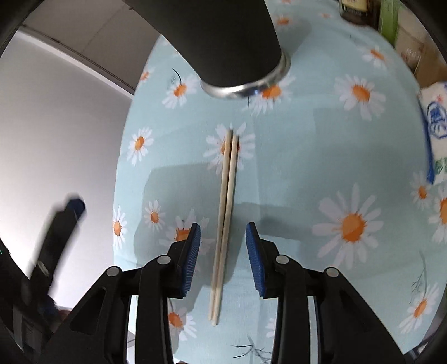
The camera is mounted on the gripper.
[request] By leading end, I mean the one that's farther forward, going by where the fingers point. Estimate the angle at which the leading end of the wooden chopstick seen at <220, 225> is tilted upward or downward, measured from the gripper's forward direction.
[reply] upward by 65 deg
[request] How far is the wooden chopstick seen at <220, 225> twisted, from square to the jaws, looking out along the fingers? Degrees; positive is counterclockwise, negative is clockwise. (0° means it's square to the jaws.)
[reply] -6
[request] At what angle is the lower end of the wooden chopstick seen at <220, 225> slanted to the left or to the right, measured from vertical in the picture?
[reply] to the left by 6 deg
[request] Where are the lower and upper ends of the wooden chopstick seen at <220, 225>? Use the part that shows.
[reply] <209, 319> and <230, 129>
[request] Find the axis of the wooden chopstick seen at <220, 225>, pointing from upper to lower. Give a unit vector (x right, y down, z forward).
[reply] x=-0.10, y=0.98, z=-0.19
